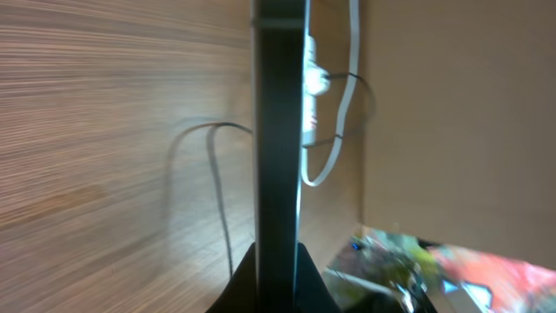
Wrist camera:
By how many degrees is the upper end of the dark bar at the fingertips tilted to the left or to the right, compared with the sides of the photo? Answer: 0°
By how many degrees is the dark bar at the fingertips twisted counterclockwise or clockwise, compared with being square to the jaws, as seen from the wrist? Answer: 1° counterclockwise
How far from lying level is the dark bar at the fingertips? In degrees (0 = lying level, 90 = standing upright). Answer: 5°
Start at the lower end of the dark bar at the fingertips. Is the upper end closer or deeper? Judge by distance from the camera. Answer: closer
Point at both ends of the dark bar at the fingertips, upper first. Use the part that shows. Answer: (278, 0) and (278, 312)
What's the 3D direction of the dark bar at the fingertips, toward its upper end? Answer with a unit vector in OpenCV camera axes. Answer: [0.00, -0.95, -0.33]
